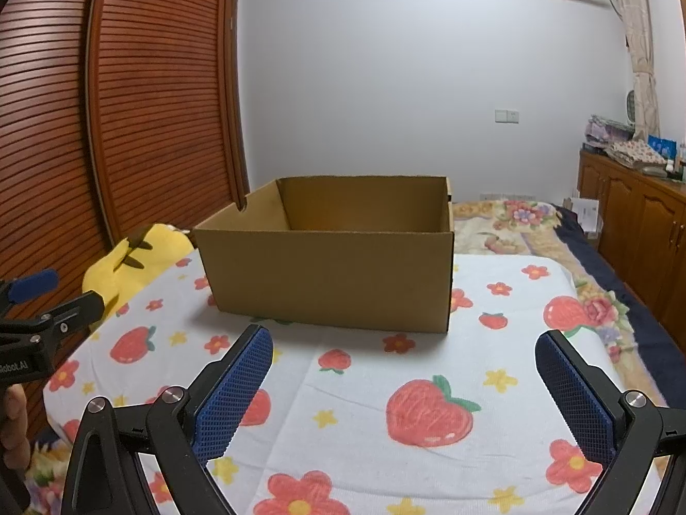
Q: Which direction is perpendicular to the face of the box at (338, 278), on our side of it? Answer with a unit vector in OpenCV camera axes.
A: [-0.26, 0.49, -0.83]
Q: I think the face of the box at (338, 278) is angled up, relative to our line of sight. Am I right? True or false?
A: False.
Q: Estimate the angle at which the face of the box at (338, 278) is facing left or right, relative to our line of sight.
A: 19 degrees left.
